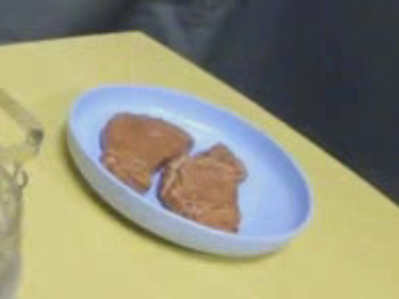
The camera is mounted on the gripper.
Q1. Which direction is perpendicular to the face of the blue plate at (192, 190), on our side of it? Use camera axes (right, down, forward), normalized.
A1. [0.43, -0.77, -0.47]

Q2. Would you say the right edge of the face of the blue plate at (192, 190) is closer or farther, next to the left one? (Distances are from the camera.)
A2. farther

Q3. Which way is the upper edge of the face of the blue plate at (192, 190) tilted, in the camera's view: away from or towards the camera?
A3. away from the camera

